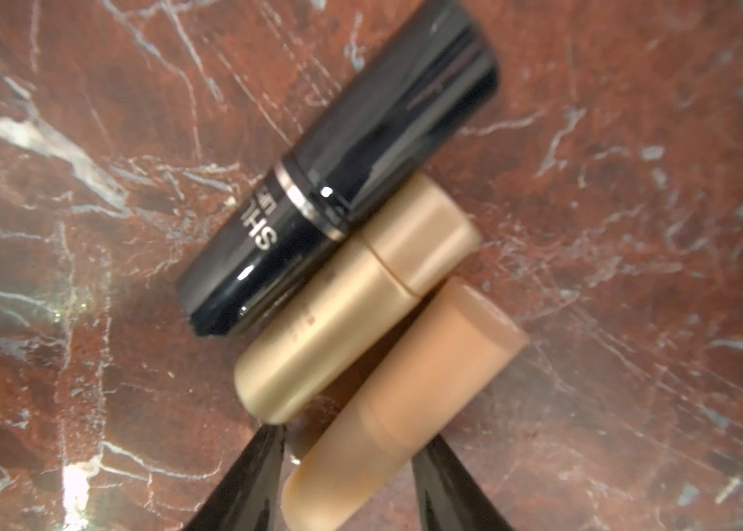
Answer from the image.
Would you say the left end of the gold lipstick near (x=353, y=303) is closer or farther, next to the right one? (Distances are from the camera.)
Farther
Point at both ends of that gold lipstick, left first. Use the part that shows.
(x=245, y=408) and (x=455, y=204)
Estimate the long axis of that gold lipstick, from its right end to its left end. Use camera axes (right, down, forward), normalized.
(-0.71, 0.67, 0.22)
